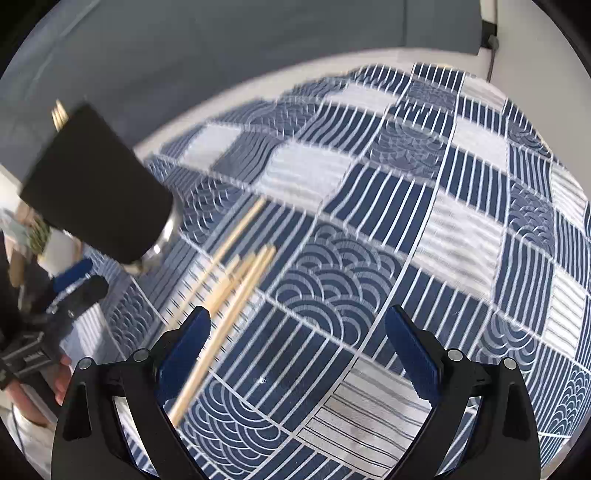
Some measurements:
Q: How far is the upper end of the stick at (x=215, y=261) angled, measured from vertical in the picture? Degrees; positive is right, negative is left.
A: 36
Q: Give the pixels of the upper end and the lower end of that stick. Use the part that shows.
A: (x=263, y=198) and (x=170, y=325)
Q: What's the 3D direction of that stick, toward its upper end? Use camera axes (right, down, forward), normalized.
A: [0.57, -0.79, 0.23]
